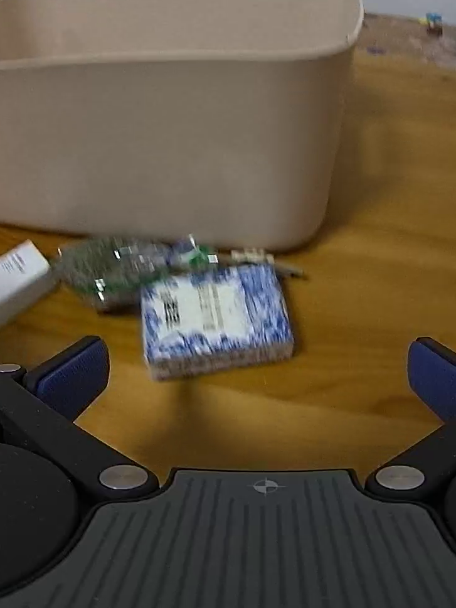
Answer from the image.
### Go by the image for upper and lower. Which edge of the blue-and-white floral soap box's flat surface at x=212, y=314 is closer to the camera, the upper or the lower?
the lower edge

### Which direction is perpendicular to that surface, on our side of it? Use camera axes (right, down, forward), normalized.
x=-0.06, y=-0.61, z=-0.79

